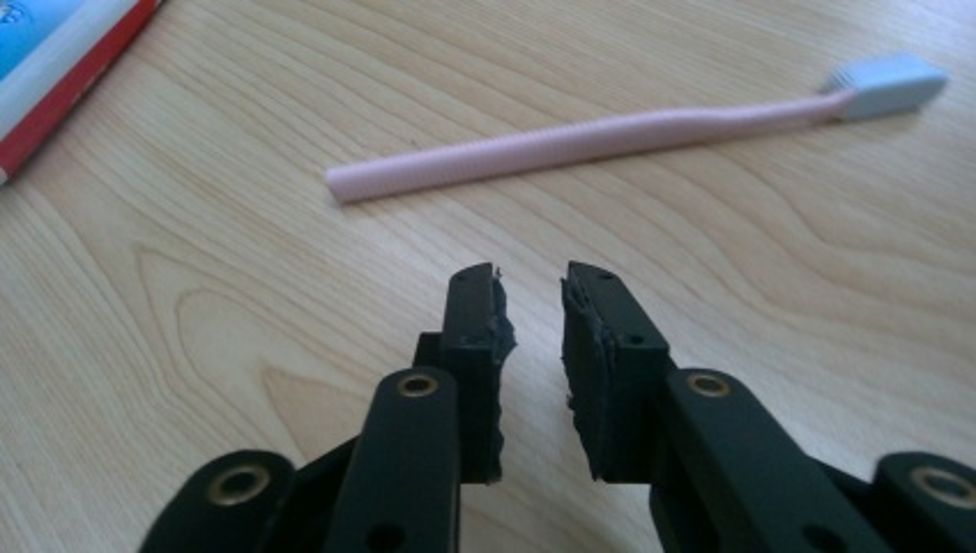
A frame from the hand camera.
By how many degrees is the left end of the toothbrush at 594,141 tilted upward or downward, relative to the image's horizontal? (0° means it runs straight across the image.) downward by 9°
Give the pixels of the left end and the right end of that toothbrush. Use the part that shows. 327,185 and 946,84
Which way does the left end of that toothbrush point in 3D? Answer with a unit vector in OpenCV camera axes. (-0.99, 0.14, 0.07)
